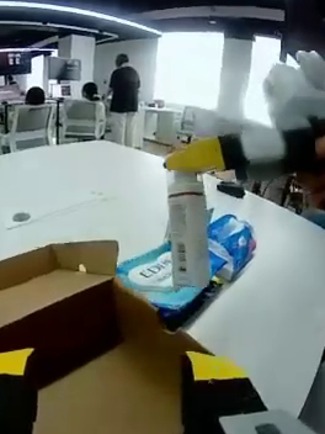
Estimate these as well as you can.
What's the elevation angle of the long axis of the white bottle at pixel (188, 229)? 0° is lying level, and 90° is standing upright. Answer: 61°
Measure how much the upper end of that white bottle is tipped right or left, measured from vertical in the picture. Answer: left by 4°
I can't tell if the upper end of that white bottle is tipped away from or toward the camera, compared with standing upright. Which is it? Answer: away from the camera
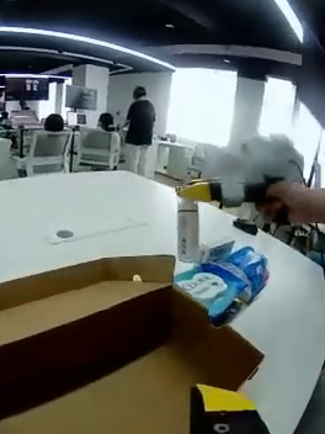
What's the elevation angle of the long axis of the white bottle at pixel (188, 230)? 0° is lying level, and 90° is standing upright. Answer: 72°
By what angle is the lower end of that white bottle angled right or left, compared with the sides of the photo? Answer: right by 1°
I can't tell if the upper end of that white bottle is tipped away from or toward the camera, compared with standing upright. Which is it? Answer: away from the camera
